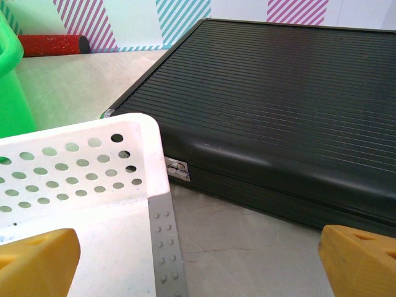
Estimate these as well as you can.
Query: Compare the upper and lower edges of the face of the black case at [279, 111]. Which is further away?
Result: The upper edge
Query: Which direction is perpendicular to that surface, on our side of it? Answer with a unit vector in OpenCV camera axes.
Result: x=-0.10, y=-0.66, z=-0.74
